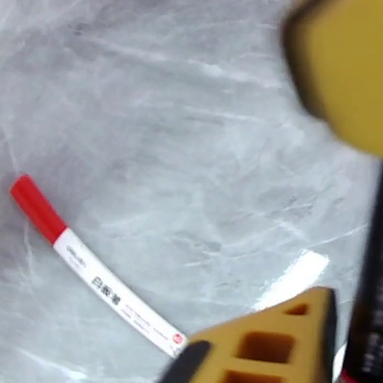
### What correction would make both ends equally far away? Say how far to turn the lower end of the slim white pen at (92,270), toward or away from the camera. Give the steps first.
Ends: lower (180,351); upper (19,176)
Axis, upper to lower (right, down, forward): x=0.68, y=0.73, z=0.08
Result: Turn it 3 degrees toward the camera.

